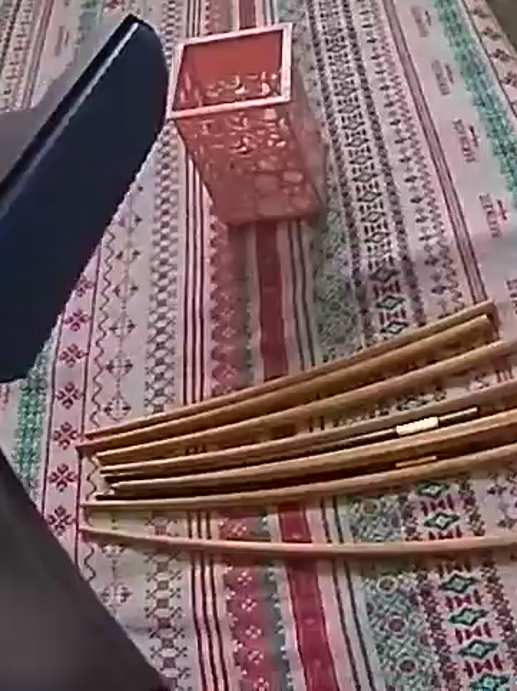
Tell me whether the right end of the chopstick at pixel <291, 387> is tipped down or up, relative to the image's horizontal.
up

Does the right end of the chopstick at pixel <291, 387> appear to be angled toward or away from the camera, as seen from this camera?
toward

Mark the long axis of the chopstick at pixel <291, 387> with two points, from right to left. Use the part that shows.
<498, 311> and <78, 442>

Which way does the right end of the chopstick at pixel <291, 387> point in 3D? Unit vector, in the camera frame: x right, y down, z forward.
[0.93, -0.34, -0.15]

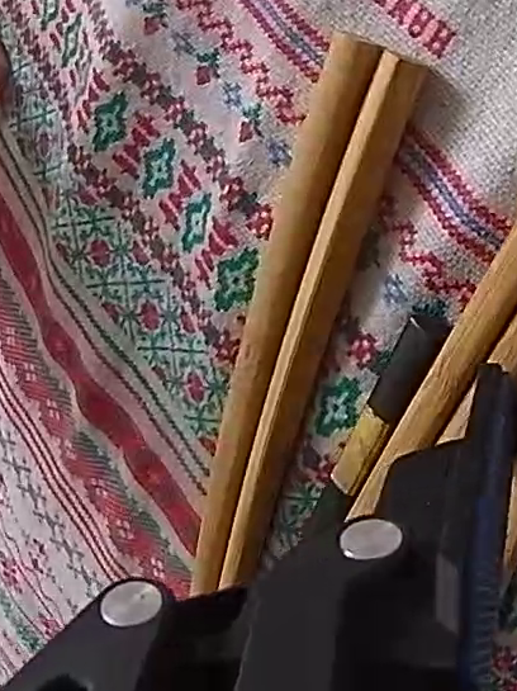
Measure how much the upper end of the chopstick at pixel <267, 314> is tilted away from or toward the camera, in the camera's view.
toward by 30°

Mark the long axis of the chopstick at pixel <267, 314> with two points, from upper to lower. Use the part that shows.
<355, 37> and <202, 594>

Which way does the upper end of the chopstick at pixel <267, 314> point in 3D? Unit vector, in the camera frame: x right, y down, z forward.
[0.24, -0.84, -0.48]

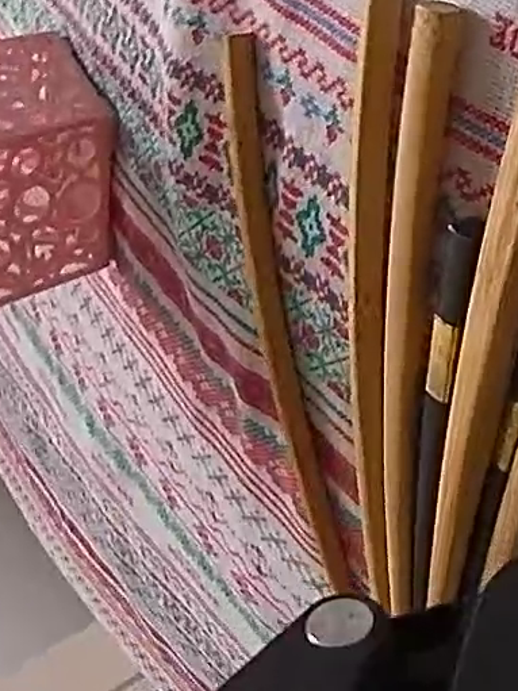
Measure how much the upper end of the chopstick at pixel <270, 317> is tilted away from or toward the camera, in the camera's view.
toward by 23°

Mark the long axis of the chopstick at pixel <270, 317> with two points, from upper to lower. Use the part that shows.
<234, 34> and <345, 592>

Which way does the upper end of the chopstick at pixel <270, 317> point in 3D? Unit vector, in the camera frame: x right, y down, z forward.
[-0.19, -0.90, -0.39]

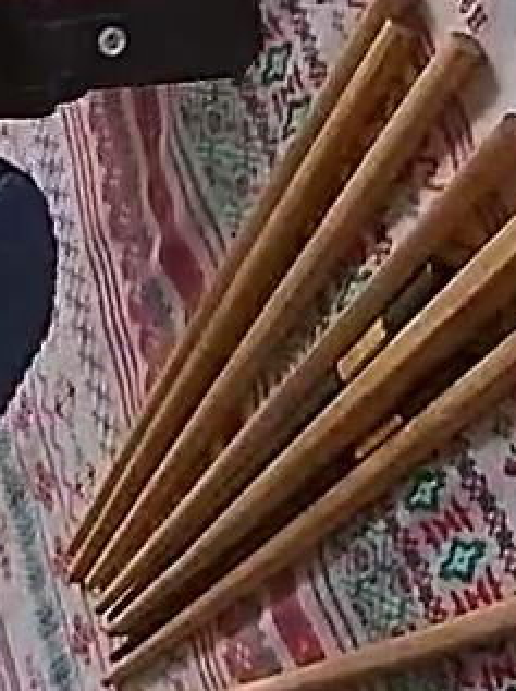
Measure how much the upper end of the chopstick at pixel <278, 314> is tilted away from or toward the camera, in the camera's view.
toward by 43°

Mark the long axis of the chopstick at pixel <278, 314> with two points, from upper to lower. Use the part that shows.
<464, 34> and <93, 590>

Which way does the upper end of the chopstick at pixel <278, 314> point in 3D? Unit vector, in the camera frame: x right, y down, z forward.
[0.42, -0.62, -0.66]

